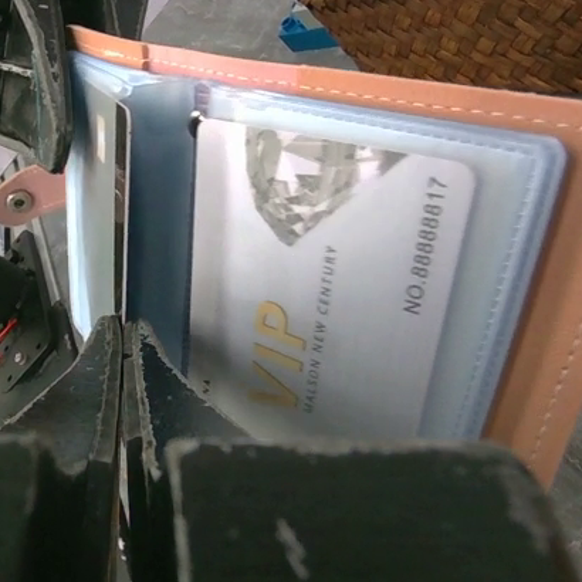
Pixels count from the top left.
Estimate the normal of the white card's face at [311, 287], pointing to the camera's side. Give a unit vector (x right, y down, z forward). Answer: [-0.49, 0.30, -0.82]
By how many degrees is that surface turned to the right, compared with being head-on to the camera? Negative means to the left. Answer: -29
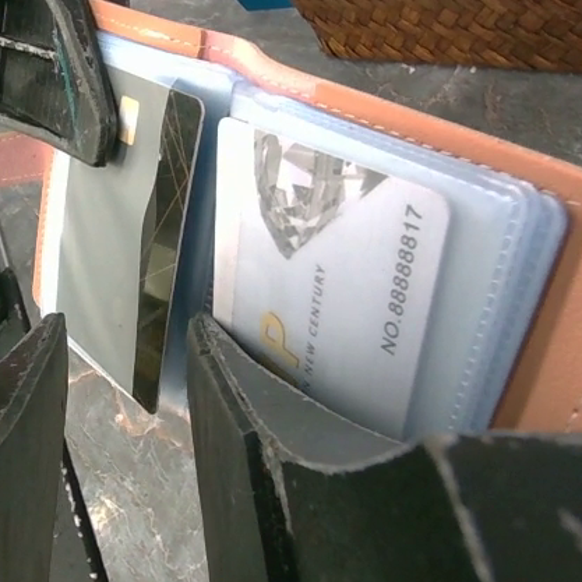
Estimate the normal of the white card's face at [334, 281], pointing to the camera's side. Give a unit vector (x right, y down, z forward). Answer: [-0.77, 0.24, -0.60]
